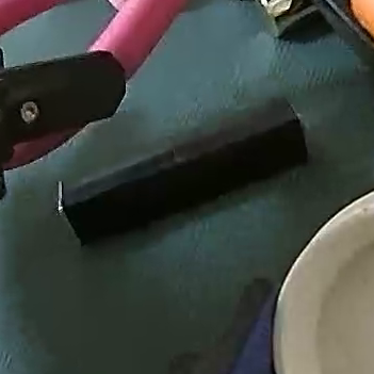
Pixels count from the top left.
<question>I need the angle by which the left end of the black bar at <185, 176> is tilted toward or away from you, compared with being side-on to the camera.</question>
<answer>4° away</answer>
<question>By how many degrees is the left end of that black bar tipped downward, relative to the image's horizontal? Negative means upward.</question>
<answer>24</answer>
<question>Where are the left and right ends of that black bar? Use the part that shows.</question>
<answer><67, 228> and <304, 124></answer>
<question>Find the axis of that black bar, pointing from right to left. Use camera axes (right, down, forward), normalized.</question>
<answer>[-0.92, 0.39, 0.07]</answer>
